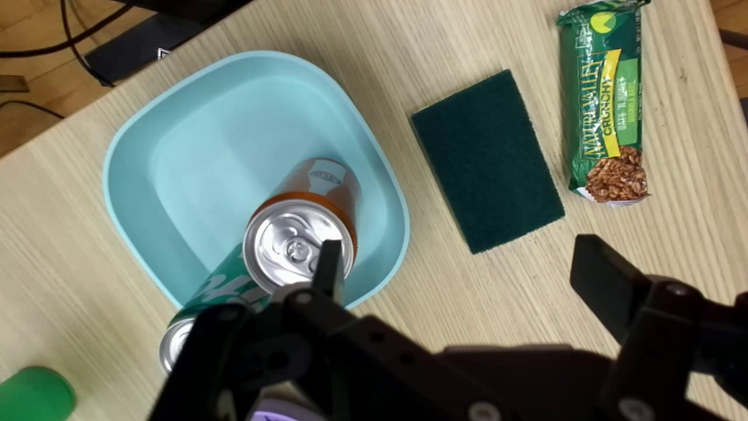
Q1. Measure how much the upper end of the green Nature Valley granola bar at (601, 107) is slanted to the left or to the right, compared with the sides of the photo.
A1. to the left by 2°

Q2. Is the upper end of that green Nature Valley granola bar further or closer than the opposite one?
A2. closer

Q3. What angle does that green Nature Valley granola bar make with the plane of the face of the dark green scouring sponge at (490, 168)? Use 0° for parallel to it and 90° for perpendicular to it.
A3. 1°

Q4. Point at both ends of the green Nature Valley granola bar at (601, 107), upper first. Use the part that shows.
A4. (597, 1) and (606, 205)

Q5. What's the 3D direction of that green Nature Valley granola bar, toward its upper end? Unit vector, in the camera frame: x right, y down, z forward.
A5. (-0.20, -0.93, -0.30)

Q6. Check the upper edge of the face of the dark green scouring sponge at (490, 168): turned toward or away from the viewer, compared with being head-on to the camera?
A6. toward the viewer

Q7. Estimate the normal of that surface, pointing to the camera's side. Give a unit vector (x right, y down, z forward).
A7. (-0.02, 0.29, -0.96)

